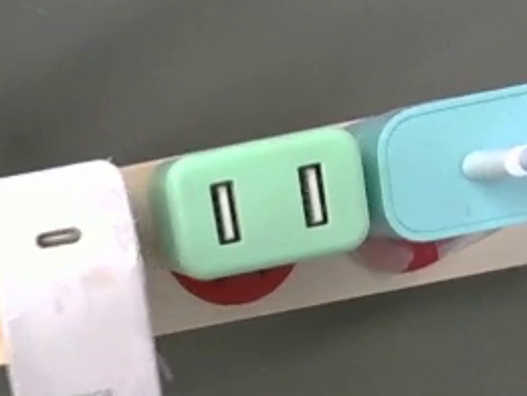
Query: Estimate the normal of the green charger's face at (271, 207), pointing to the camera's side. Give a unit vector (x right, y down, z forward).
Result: (0.23, -0.09, -0.97)
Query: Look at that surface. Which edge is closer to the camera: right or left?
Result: The left edge
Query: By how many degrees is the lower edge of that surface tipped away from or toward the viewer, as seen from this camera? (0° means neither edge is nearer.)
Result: Toward the viewer by 4 degrees
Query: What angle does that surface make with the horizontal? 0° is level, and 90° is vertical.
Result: 20 degrees
